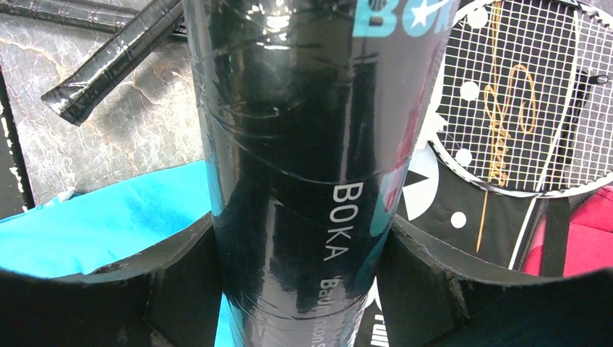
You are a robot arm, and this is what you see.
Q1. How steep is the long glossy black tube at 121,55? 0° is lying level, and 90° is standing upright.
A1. 8°

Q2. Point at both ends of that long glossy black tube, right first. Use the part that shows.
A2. 180,0 and 58,114

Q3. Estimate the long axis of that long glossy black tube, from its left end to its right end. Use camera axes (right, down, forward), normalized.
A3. (0.65, -0.74, 0.15)

